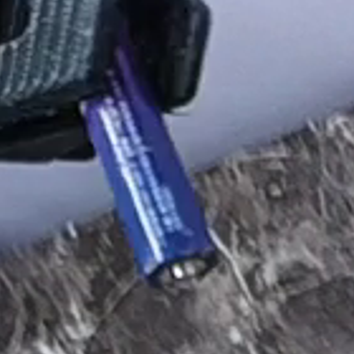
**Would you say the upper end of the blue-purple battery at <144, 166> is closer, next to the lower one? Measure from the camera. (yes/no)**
No.

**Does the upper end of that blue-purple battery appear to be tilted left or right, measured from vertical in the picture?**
Left.

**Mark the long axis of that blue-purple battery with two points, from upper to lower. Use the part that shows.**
<103, 51> and <185, 282>

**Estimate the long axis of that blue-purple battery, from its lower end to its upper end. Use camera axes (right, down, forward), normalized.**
x=-0.32, y=-0.86, z=0.41

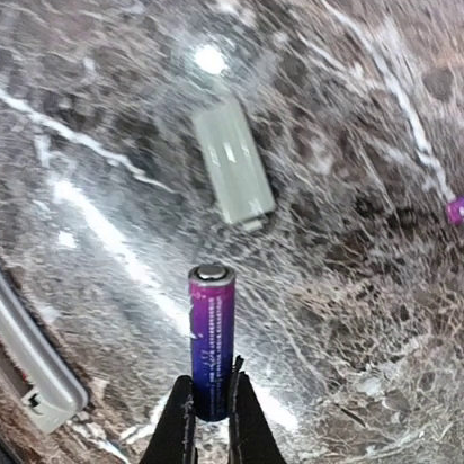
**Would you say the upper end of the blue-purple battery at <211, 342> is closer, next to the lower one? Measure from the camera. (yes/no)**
Yes.

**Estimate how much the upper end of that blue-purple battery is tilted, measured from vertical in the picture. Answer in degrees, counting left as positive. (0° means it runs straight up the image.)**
1

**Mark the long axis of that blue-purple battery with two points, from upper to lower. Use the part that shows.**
<211, 265> and <212, 420>

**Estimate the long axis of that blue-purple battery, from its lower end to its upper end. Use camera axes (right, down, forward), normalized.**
x=0.00, y=-0.96, z=-0.27

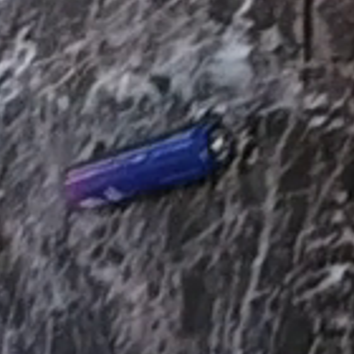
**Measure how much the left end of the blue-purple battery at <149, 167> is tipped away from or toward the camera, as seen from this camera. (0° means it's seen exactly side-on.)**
Away by 41 degrees.

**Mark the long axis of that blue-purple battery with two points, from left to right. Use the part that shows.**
<65, 195> and <233, 143>

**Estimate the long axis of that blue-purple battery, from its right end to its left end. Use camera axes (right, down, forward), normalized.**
x=-0.75, y=0.18, z=0.63

